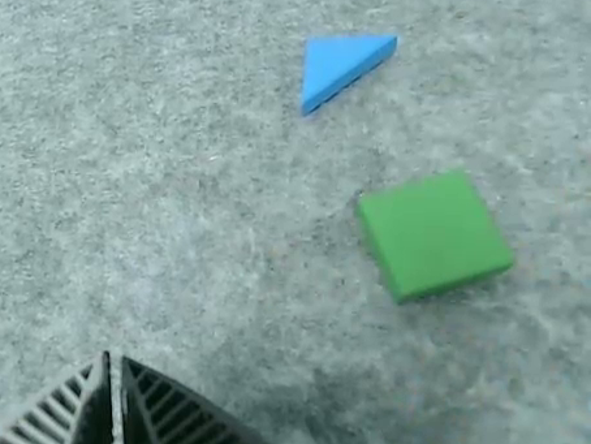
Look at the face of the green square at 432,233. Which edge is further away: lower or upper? upper
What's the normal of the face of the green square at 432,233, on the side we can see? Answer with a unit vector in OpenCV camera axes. x=0.02, y=-0.47, z=-0.88
